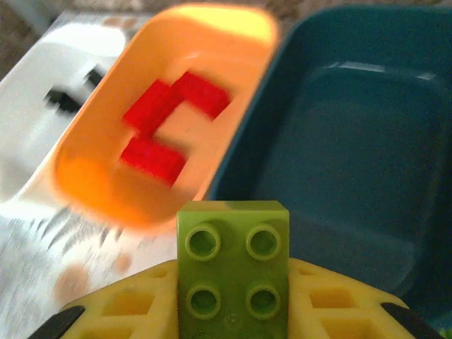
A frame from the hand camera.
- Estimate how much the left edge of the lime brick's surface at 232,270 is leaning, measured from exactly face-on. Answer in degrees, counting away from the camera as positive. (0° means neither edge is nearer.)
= 1
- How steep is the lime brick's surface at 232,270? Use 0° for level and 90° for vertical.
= 31°.
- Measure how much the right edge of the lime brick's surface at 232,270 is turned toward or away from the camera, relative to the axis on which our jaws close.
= 1° toward the camera.
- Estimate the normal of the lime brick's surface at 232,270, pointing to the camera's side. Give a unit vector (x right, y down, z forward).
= x=-0.03, y=0.03, z=-1.00
